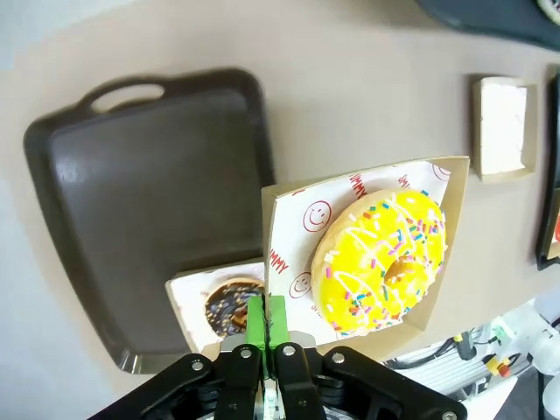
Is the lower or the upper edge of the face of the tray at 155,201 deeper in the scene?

Lower.

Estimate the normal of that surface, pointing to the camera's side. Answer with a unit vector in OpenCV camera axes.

(0.16, 0.35, -0.92)

